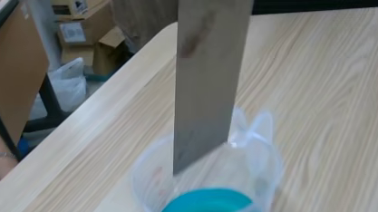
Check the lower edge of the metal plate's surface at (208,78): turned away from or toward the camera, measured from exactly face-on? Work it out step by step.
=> Normal (right, down, forward): (0.62, 0.49, -0.62)
Result: away from the camera
